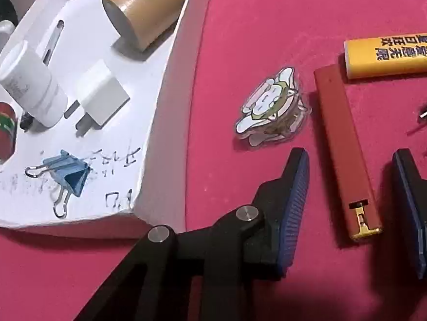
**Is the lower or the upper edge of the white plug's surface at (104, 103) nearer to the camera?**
The upper edge

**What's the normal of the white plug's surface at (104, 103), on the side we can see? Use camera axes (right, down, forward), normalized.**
x=0.65, y=0.56, z=-0.52

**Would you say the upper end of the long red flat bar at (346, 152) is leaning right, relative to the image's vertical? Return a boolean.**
False

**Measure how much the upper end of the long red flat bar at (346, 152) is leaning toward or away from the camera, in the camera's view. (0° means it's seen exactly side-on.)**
Away from the camera by 24°

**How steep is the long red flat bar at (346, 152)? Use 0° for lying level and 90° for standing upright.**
3°

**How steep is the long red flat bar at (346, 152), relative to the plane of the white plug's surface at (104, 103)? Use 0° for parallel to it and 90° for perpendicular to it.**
45°

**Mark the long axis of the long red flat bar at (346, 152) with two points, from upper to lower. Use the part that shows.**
(327, 65) and (365, 239)

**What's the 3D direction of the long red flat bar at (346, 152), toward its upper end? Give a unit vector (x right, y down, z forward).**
x=0.02, y=-0.92, z=0.39

